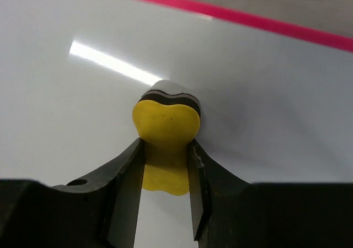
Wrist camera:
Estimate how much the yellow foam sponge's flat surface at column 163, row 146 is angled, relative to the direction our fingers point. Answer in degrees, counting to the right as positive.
-6
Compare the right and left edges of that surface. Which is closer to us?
The right edge.
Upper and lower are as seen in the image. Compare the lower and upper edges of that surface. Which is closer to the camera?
The upper edge.
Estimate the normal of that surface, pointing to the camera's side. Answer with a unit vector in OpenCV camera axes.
[-0.10, 0.51, -0.86]
